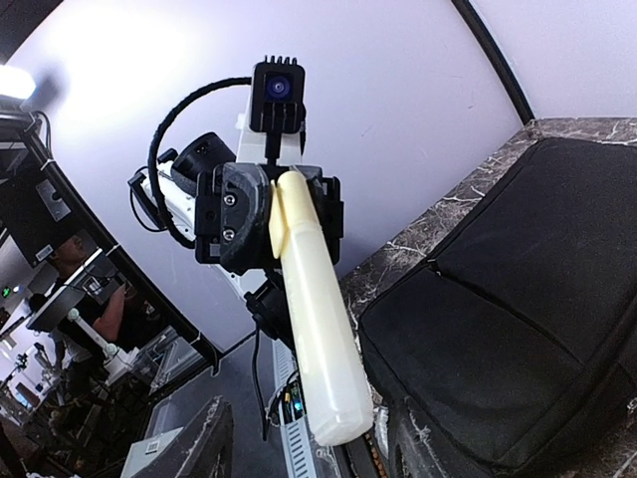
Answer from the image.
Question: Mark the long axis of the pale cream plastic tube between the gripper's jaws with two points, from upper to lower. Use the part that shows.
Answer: (x=283, y=173) and (x=350, y=441)

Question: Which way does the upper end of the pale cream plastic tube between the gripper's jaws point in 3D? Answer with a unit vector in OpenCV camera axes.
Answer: (-0.20, -0.67, 0.72)

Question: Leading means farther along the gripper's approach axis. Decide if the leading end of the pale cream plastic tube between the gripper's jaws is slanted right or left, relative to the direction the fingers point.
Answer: Left

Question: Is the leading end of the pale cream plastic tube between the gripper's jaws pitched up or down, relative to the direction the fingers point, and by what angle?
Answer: 18 degrees up

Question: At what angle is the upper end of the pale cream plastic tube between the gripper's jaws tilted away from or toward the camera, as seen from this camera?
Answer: 42 degrees away

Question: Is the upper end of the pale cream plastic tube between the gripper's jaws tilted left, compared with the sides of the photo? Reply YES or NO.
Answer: YES

